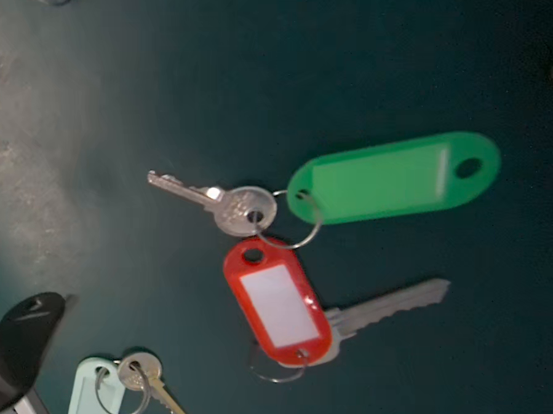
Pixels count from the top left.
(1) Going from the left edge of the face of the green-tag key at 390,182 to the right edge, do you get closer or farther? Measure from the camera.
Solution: farther
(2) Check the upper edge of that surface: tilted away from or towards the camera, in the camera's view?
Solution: towards the camera
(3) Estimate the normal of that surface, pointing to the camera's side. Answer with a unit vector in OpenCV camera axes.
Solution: [0.23, 0.38, -0.90]
